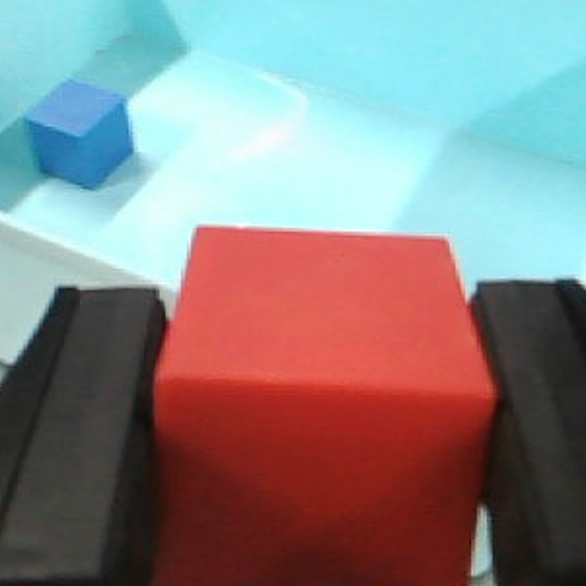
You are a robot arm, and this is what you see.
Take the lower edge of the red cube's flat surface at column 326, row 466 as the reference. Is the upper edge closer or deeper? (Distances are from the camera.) closer
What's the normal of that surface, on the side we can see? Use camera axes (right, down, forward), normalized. [-0.02, 0.54, -0.84]
